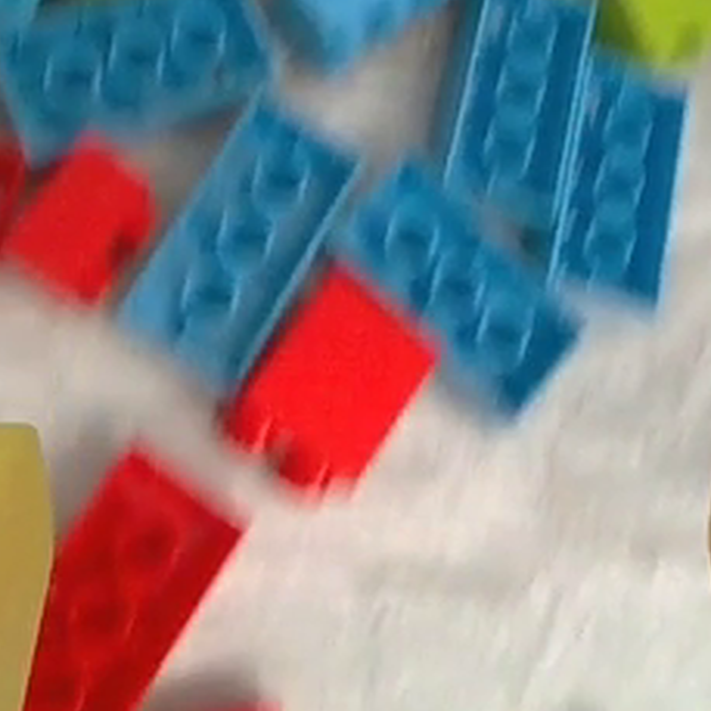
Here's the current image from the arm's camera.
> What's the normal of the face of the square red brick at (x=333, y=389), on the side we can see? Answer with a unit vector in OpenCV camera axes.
[0.30, -0.11, -0.95]
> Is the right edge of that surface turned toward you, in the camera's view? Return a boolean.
False
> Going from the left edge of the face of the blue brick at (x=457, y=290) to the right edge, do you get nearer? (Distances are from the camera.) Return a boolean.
False
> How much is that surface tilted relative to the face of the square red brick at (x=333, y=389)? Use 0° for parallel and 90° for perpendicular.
4°.
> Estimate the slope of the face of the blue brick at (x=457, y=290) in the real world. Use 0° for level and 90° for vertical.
3°.
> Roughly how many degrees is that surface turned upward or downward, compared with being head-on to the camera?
8° upward.
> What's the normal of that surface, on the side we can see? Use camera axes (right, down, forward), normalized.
[0.24, -0.09, -0.97]
